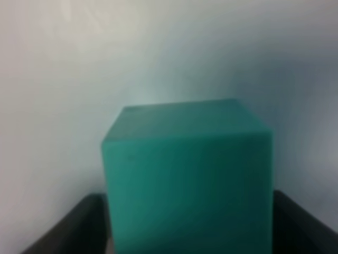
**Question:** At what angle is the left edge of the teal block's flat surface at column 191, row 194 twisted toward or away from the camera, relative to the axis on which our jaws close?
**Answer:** toward by 3 degrees

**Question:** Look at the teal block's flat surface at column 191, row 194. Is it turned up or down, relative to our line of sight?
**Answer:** down

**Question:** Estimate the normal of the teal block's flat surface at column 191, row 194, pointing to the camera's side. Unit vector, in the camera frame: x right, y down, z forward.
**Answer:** x=0.06, y=0.28, z=-0.96

